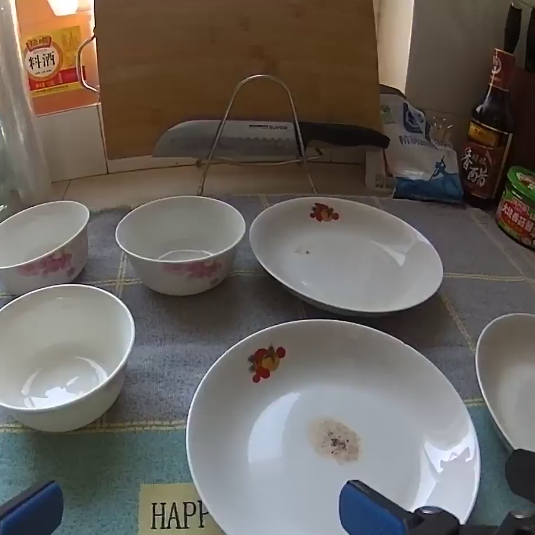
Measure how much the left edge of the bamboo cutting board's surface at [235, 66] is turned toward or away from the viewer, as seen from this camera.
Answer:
12 degrees toward
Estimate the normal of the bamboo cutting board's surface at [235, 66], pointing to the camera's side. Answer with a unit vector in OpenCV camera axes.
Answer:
[0.26, 0.29, -0.92]
